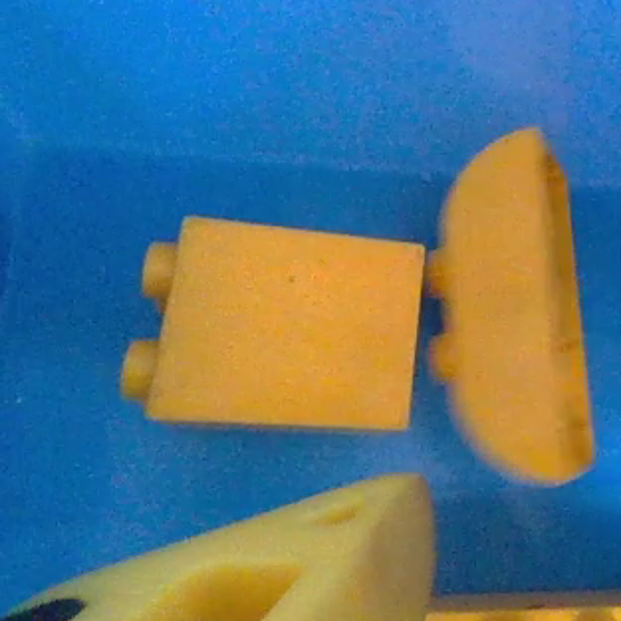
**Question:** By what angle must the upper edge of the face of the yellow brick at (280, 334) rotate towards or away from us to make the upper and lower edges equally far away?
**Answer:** turn it 5° towards us

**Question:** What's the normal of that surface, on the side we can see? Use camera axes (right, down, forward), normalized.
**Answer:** x=0.01, y=-0.12, z=-0.99

